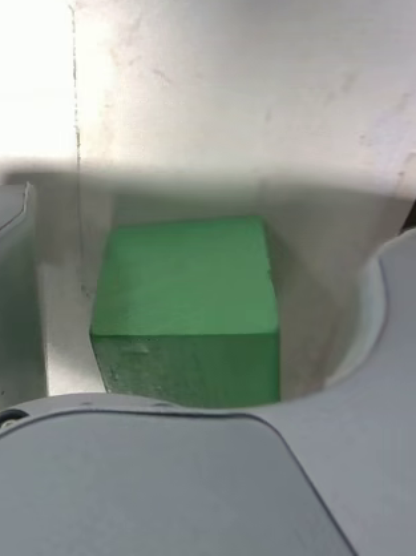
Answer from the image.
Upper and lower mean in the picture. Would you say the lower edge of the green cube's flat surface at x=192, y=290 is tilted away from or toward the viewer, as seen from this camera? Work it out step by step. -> Normal (right, down, forward): [-0.06, -0.72, -0.69]
Result: toward the viewer
